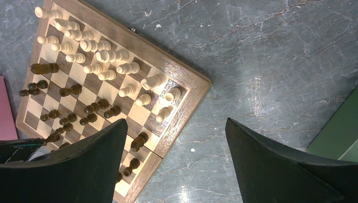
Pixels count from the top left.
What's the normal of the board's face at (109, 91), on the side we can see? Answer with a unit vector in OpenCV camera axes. (-0.25, 0.23, -0.94)
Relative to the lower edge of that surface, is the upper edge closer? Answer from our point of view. Yes.
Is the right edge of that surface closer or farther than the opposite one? Closer.
